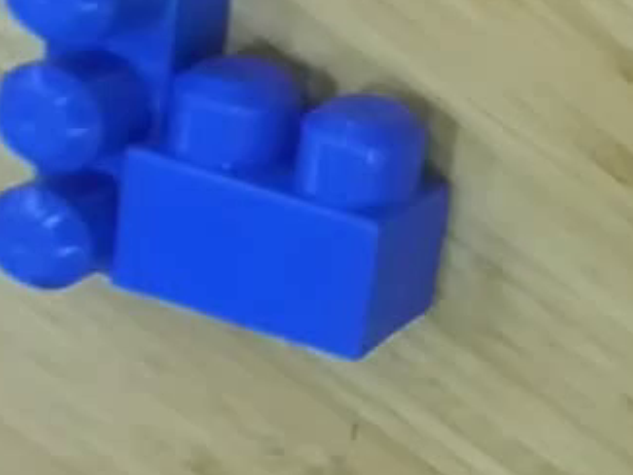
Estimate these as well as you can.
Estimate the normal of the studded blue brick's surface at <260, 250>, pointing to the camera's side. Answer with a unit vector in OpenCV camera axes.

x=-0.56, y=0.34, z=-0.75

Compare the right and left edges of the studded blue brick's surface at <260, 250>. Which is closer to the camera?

The right edge.

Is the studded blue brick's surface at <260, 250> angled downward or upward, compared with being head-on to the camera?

Downward.

